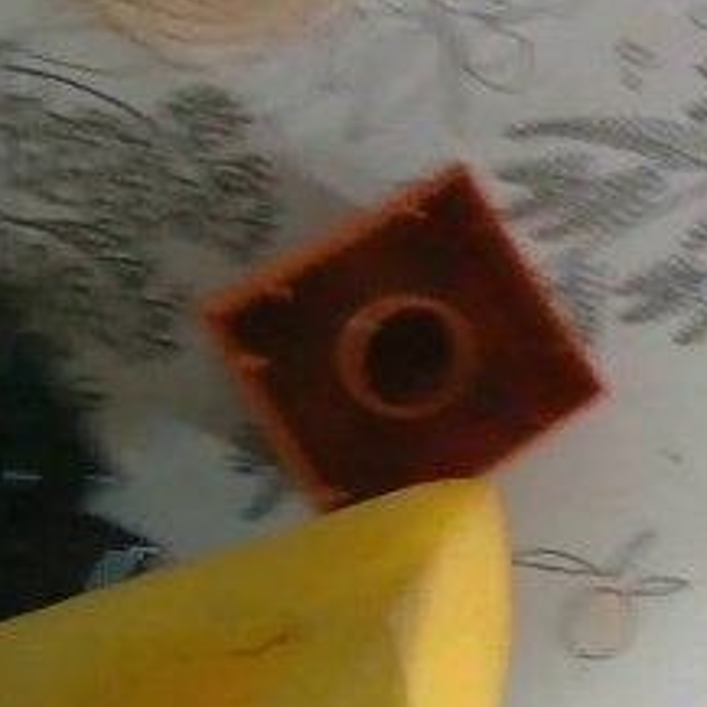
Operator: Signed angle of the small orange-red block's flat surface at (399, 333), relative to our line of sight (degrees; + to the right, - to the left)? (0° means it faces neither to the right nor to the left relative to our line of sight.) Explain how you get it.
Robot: Normal (right, down, forward): [-0.03, -0.10, -0.99]
Result: 0
